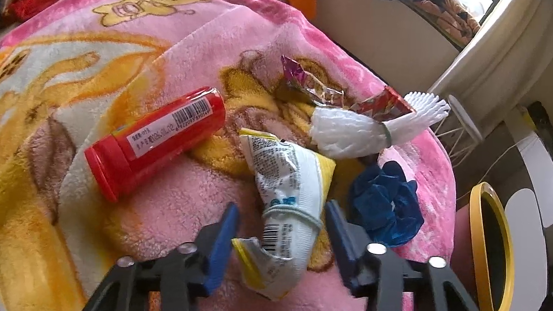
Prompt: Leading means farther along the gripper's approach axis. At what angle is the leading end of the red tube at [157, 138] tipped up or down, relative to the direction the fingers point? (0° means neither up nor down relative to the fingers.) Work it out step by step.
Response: Ends: right [223, 100]; left [96, 182]
Axis, left to right (right, down, forward): x=0.50, y=-0.52, z=0.70
Fingers: x=0.00, y=-0.26, z=0.97
Result: Up by 22°.

